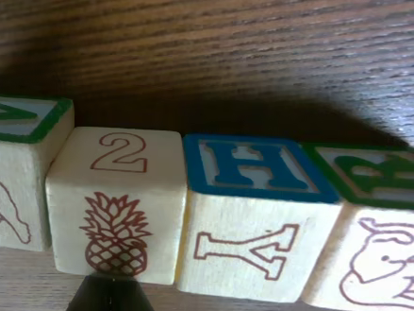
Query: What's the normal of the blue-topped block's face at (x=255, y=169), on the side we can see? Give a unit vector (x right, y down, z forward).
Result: (0.17, -0.85, -0.50)
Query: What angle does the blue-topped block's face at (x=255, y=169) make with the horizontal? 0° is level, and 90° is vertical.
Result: 86°.
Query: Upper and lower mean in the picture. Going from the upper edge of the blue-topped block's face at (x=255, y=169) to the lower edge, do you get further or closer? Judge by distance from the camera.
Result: Closer.
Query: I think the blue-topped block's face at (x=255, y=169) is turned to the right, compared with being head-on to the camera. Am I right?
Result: Yes.
